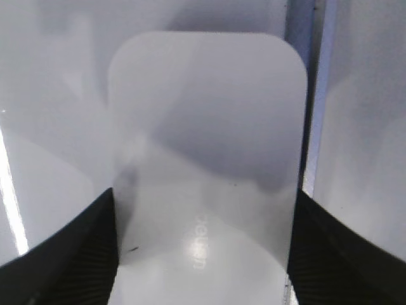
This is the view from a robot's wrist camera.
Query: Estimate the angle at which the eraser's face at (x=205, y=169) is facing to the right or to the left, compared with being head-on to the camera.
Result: Left by 2°.
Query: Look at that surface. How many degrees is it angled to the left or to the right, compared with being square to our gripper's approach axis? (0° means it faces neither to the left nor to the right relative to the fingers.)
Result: Left by 4°.
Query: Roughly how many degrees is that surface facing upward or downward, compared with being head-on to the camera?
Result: Down by 20°.
